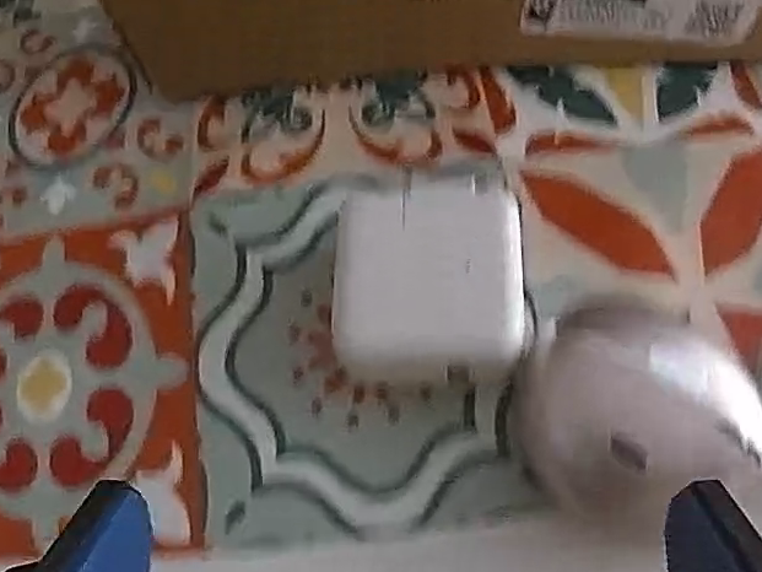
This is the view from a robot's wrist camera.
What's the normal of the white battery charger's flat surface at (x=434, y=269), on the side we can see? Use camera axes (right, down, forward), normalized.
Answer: x=-0.11, y=-0.38, z=-0.92
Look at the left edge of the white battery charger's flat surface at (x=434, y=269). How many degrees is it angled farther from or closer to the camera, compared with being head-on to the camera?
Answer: Farther by 3°
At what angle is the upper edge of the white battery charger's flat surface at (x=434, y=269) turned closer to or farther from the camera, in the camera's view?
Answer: Farther by 24°
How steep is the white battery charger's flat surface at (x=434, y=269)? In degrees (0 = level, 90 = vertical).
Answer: 3°
